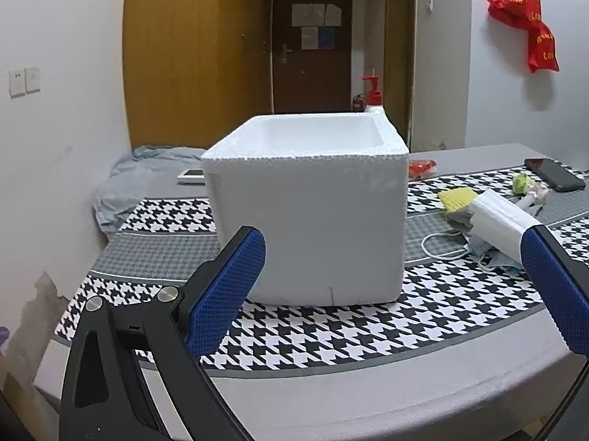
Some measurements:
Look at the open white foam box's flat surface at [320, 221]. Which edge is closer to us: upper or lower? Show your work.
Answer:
Normal (right, down, forward): x=-0.12, y=0.50, z=-0.86
Result: upper
